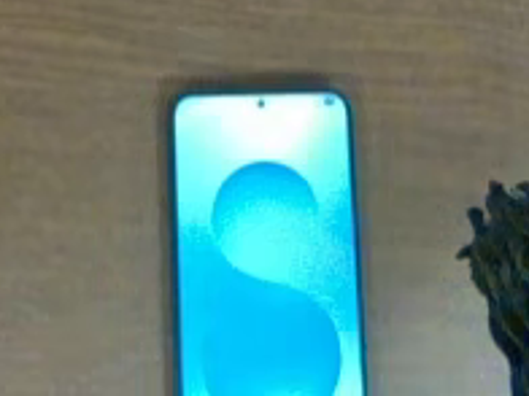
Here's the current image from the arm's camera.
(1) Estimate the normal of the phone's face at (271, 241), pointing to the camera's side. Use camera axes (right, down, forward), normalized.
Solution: x=0.27, y=0.13, z=-0.96
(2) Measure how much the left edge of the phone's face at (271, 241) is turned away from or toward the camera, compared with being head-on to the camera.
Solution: toward by 16 degrees
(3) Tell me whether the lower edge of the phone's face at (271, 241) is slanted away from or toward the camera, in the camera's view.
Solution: away
